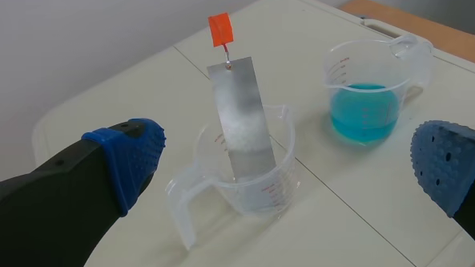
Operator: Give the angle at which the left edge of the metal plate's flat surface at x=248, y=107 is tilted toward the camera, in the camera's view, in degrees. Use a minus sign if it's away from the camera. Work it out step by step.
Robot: Normal (right, down, forward): x=-0.14, y=0.30, z=-0.94
Result: -7
